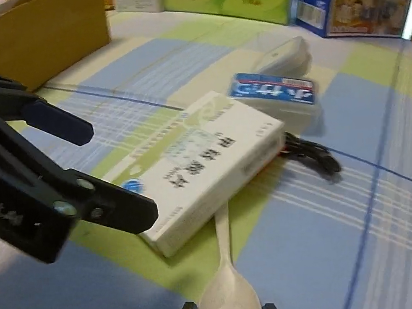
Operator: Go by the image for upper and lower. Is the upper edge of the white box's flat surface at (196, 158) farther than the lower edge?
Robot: Yes.
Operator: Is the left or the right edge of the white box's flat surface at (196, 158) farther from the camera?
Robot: Left.
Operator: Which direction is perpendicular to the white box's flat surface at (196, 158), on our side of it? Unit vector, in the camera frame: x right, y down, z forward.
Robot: x=-0.18, y=-0.66, z=-0.73
